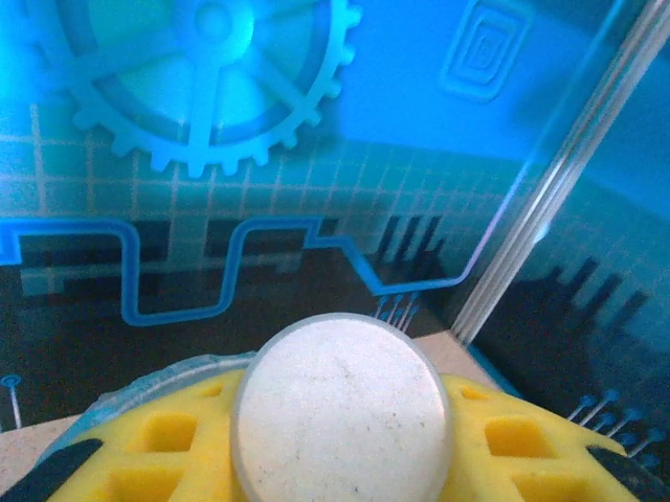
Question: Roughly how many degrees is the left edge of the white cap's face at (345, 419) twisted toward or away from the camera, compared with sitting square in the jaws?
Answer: Toward by 7 deg.

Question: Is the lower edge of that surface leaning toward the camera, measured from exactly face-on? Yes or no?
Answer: Yes.

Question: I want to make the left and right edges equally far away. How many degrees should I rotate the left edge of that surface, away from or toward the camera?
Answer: Turn it away from the camera by 7 deg.

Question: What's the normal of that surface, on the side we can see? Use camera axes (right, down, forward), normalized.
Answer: (0.10, -0.57, -0.82)

